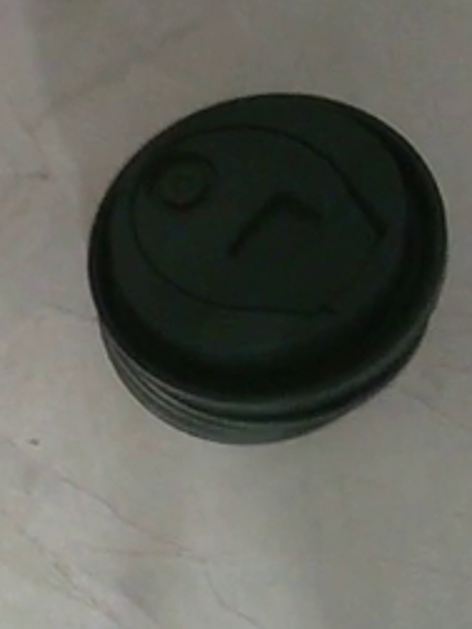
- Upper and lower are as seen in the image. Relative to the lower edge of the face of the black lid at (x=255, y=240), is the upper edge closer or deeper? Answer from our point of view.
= Deeper
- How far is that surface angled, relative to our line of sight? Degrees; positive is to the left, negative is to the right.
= 8
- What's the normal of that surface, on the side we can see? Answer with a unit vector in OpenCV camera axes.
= x=-0.14, y=-0.35, z=-0.93
